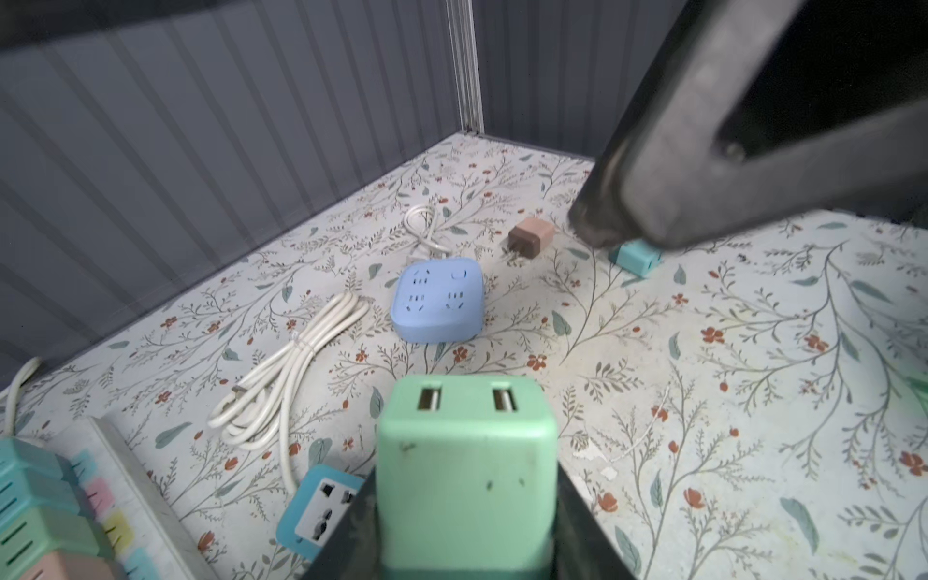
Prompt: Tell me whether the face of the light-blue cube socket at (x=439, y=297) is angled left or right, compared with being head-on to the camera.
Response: Left

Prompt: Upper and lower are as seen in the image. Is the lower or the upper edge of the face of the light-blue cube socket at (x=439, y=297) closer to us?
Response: The lower edge

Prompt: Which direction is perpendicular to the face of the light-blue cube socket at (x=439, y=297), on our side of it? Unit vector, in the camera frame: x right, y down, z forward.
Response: [-0.15, -0.71, -0.69]

